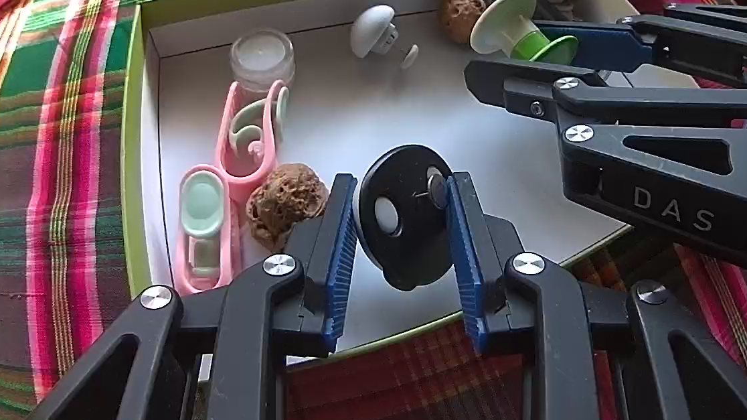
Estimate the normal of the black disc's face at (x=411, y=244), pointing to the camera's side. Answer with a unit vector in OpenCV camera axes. x=0.40, y=0.04, z=-0.92
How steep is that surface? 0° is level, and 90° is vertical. 30 deg
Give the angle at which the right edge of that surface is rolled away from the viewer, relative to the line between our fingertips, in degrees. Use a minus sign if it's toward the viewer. 26
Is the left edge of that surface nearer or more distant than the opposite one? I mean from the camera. nearer
